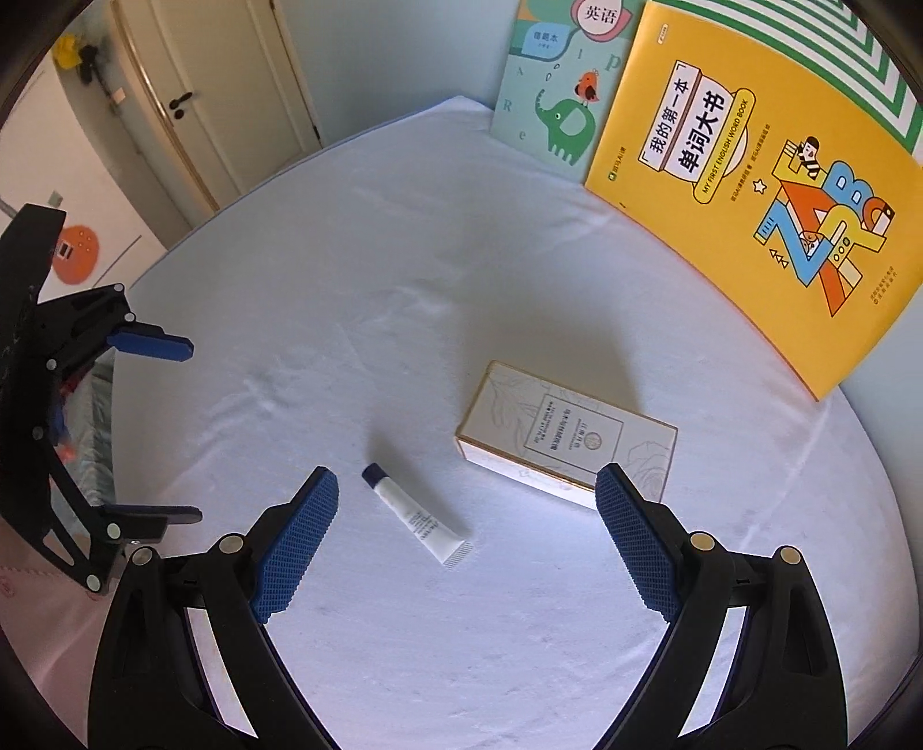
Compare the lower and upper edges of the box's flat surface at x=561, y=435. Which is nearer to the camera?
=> The lower edge.
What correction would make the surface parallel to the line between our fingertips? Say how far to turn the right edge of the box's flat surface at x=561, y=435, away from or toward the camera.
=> Turn it away from the camera by 6 degrees.
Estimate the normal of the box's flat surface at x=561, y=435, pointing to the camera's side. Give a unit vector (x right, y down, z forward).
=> [-0.12, -0.44, -0.89]
